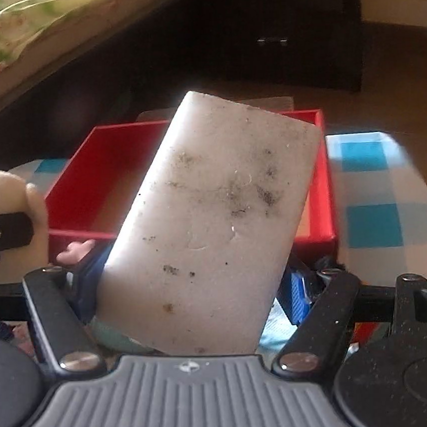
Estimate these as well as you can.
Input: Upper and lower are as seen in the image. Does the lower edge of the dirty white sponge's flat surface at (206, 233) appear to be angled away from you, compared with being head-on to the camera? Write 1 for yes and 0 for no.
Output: 0
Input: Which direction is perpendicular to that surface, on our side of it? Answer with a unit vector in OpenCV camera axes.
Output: (-0.01, -0.29, -0.96)
